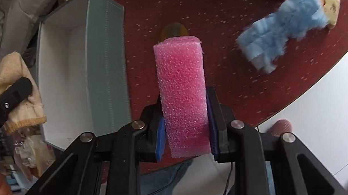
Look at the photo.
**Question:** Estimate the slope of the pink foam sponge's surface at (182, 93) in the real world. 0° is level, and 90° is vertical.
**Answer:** 21°.

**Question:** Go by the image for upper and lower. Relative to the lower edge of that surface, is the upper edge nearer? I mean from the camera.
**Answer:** Yes.

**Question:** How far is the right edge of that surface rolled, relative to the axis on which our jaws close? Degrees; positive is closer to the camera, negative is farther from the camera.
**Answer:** 1

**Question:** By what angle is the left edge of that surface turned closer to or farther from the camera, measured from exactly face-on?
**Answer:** Farther by 2°.

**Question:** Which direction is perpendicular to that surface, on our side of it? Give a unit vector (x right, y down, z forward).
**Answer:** x=-0.09, y=0.30, z=-0.95

